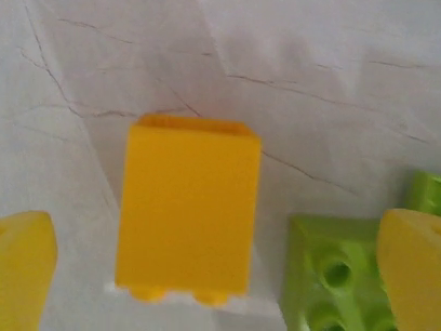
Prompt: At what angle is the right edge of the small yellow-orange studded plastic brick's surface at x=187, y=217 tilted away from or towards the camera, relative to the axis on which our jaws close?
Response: Away from the camera by 3°

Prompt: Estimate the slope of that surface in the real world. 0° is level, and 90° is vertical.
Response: 2°

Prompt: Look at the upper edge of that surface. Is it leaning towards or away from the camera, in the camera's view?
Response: Towards the camera

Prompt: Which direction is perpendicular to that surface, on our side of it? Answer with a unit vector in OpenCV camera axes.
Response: x=0.06, y=0.18, z=-0.98

